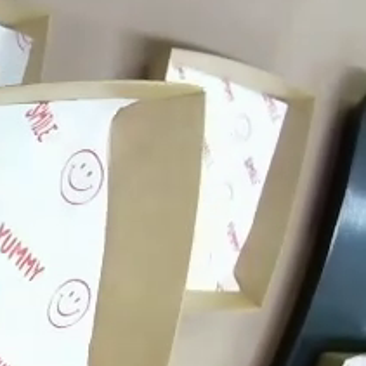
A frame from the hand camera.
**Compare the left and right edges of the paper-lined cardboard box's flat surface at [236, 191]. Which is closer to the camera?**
left

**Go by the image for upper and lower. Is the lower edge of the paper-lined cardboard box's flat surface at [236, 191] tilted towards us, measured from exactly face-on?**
no

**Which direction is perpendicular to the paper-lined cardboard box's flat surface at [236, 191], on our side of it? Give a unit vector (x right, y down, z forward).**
(0.50, 0.23, -0.83)

